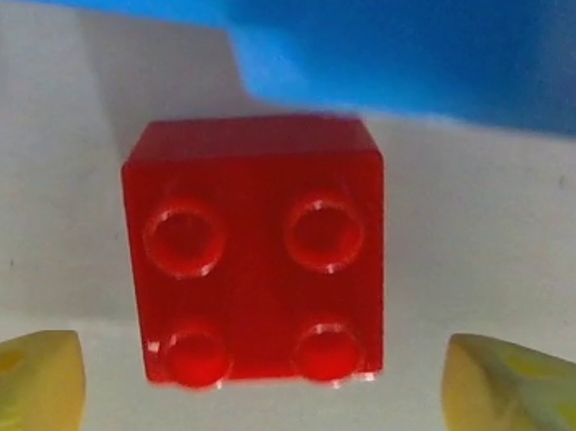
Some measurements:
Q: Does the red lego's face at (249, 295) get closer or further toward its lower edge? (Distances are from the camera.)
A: further
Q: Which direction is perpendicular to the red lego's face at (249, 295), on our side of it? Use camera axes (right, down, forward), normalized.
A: x=0.02, y=0.29, z=-0.96
